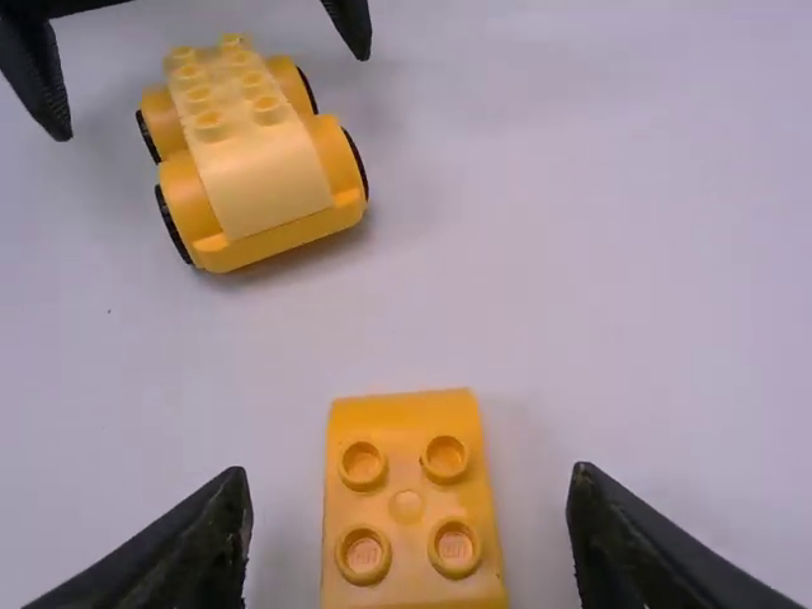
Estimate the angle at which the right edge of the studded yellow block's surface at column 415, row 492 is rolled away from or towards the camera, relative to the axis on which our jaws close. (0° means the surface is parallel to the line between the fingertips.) 1° towards the camera
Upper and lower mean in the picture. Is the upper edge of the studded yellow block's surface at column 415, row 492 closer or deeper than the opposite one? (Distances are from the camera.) deeper
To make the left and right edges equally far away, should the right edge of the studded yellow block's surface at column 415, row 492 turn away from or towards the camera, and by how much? turn it 1° away from the camera
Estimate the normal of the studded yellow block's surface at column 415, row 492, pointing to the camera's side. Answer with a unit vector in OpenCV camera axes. (-0.03, -0.61, -0.79)
